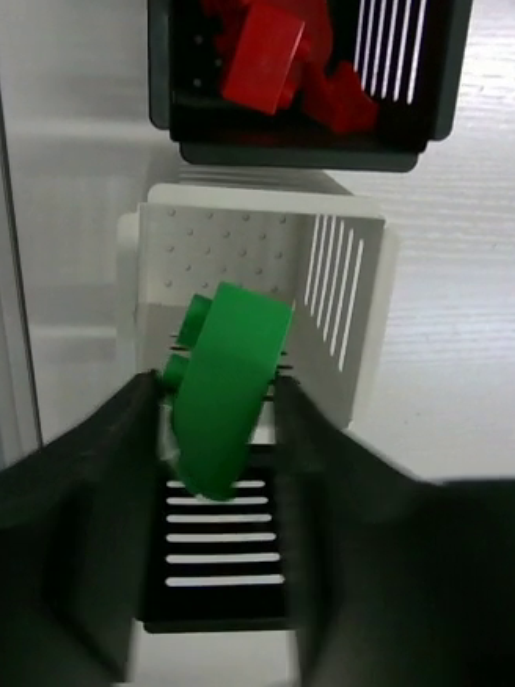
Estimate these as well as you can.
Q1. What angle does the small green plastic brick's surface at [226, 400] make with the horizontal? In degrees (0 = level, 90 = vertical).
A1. 34°

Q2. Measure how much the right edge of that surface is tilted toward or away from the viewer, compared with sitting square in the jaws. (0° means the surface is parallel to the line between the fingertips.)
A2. away by 6°

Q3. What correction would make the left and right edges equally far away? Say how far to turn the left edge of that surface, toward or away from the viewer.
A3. turn it away from the viewer by 5°

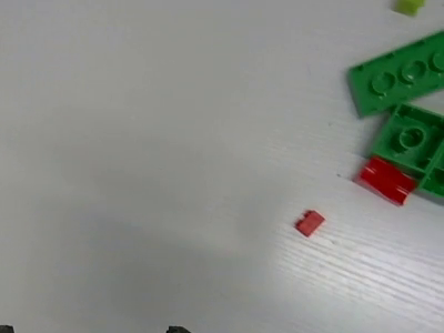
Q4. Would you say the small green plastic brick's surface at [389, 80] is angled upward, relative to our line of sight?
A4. yes

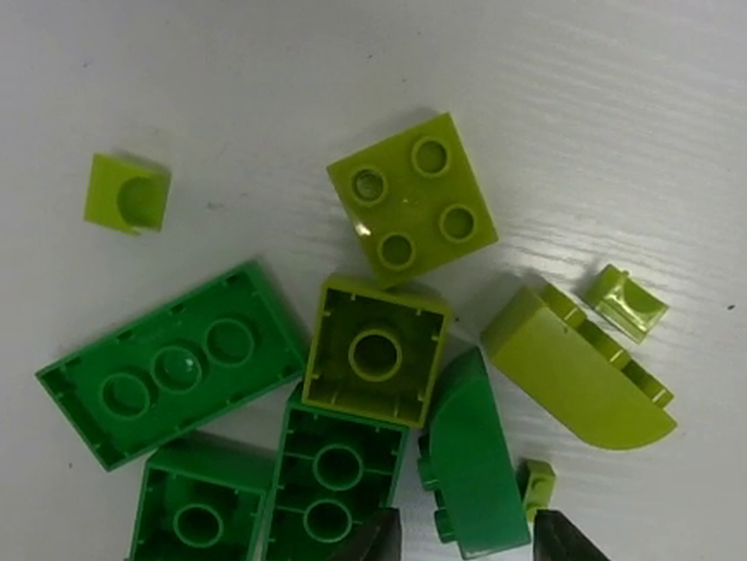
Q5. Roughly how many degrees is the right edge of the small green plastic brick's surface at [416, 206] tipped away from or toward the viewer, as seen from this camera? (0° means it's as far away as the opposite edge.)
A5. toward by 5°

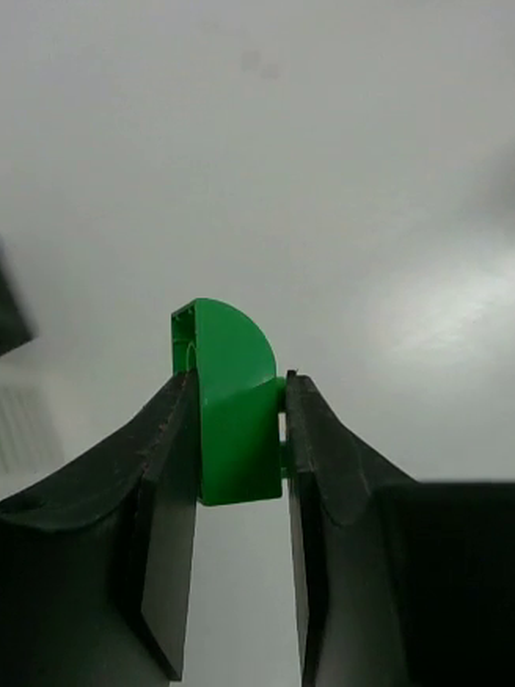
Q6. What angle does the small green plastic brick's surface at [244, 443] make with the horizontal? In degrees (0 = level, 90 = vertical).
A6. 28°

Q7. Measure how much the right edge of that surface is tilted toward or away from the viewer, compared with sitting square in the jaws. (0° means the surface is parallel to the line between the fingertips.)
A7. away by 23°

